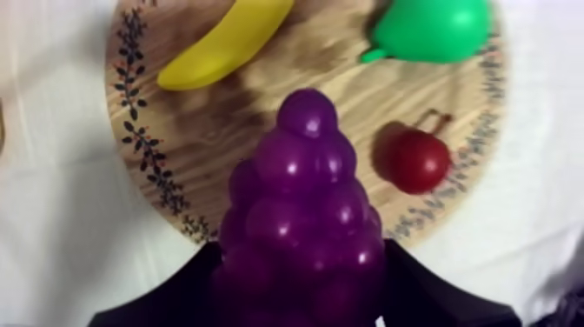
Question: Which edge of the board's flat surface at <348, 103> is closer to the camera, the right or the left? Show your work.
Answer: Normal (right, down, forward): x=0.08, y=0.23, z=-0.97
Result: left

